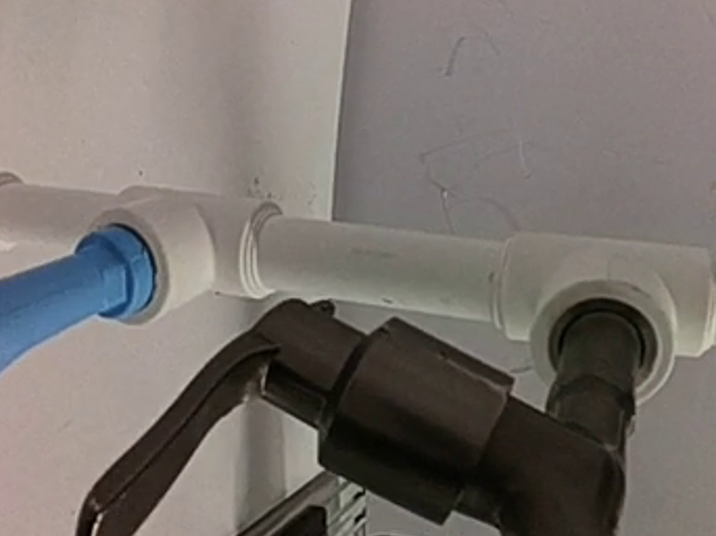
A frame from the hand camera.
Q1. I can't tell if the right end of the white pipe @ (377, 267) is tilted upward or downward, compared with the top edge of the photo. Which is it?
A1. down

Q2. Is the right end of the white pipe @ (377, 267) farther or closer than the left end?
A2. closer

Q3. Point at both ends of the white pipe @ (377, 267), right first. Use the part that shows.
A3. (498, 284) and (257, 249)

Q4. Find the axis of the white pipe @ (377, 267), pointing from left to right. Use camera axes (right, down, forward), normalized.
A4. (0.93, 0.14, -0.35)

